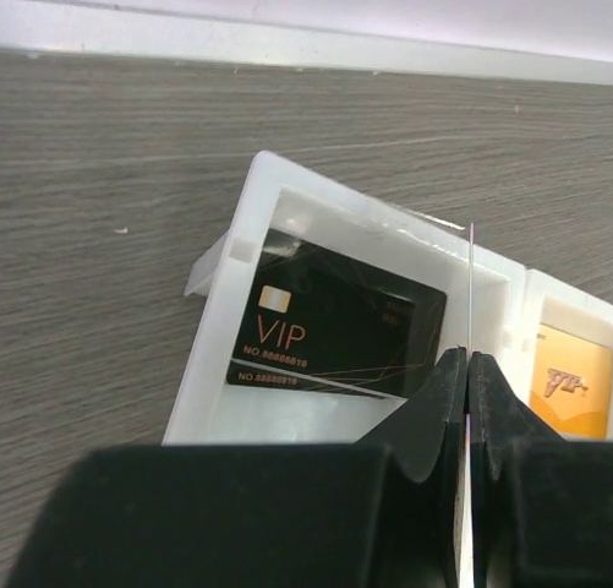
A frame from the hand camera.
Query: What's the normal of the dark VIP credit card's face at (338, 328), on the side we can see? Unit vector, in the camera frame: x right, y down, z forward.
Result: (0.34, -0.06, -0.94)
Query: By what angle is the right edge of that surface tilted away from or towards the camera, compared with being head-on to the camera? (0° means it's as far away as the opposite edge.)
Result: 23° away
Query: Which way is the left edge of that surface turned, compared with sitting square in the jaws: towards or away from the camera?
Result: Towards
